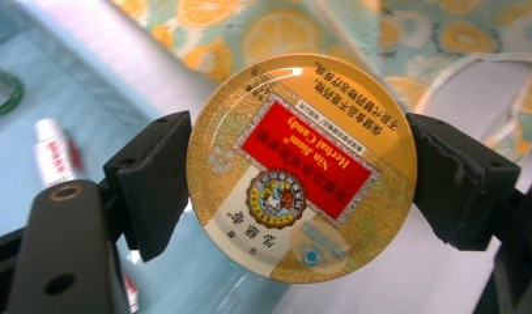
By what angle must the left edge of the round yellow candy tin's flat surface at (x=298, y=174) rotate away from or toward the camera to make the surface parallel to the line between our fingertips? Turn it toward the camera by 1 degree
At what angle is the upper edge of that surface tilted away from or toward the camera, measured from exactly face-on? Toward by 5 degrees
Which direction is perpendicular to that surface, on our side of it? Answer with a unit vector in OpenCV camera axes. x=-0.06, y=0.03, z=-1.00
